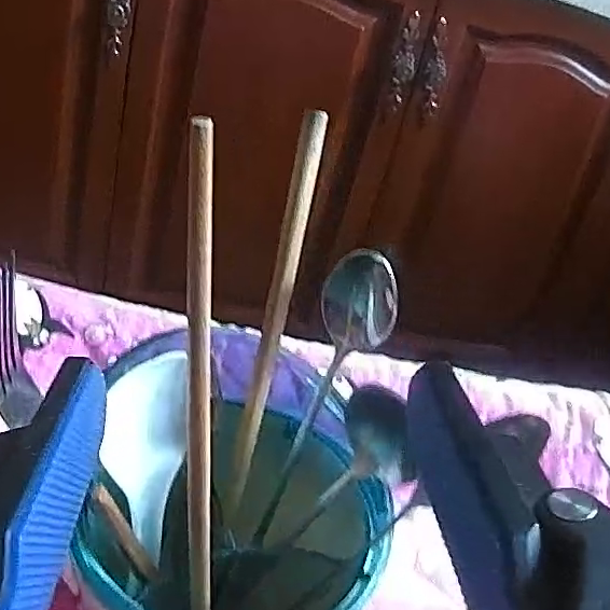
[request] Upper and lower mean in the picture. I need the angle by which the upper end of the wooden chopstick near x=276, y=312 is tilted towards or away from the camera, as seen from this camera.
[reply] towards by 15 degrees
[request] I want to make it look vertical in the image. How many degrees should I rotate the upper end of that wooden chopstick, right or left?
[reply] turn it left by 13 degrees
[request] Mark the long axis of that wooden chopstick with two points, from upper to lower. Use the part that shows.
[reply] x=319, y=110 and x=230, y=512
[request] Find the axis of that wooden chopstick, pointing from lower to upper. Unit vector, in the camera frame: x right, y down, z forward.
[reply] [0.22, -0.95, -0.21]
